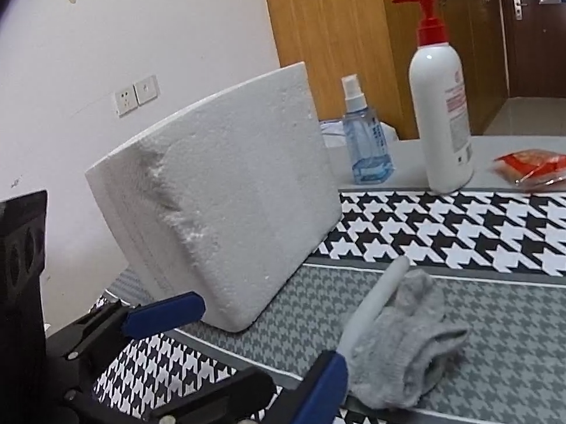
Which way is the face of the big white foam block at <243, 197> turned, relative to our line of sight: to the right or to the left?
Right.
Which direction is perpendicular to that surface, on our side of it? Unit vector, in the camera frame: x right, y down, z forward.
[0.70, 0.01, -0.71]
